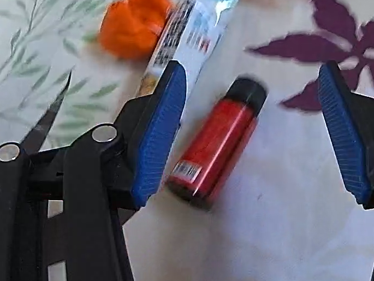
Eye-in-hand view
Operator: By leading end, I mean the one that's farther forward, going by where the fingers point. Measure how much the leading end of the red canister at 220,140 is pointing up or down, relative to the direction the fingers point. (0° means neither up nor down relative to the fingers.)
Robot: Up by 20°.
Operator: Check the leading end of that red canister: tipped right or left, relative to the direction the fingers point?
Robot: Right.
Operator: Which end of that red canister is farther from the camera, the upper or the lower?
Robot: Upper.
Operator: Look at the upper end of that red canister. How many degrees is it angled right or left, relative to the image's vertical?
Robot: Right by 30°.
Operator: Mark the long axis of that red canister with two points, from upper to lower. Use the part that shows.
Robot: 254,79 and 184,201
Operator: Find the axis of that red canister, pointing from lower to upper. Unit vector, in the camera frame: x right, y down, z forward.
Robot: [0.50, -0.79, 0.36]
